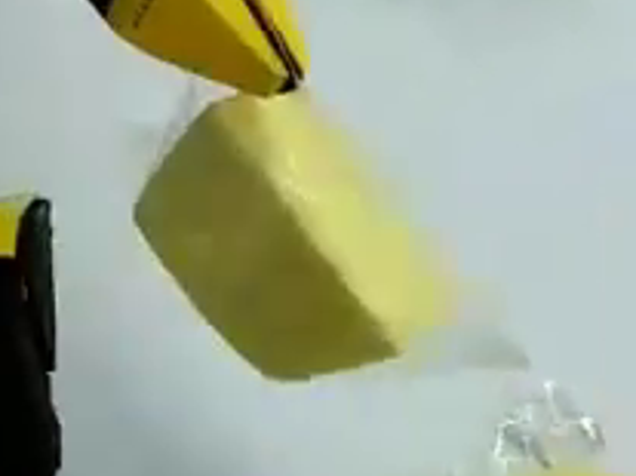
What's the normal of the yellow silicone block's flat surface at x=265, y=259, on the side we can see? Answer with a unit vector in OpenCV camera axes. [-0.54, 0.35, -0.76]
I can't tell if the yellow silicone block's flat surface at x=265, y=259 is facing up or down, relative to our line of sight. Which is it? Down.
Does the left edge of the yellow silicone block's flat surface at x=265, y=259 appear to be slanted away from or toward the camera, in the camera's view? Away.
